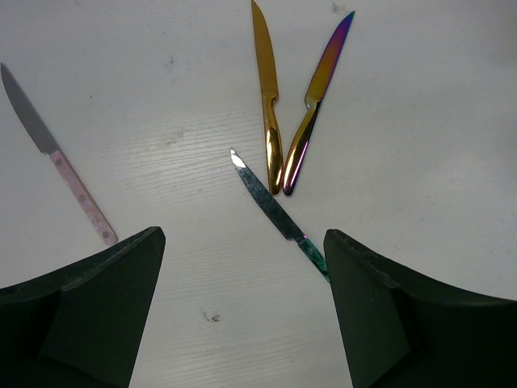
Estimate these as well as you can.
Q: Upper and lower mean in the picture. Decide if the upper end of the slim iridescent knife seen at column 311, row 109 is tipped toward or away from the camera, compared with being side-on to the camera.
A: Away.
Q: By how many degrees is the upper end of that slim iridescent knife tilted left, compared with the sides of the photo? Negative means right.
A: -19
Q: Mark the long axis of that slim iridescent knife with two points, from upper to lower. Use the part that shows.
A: column 346, row 9 and column 282, row 193
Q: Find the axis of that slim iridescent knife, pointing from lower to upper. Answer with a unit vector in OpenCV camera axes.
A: (0.34, -0.93, 0.13)
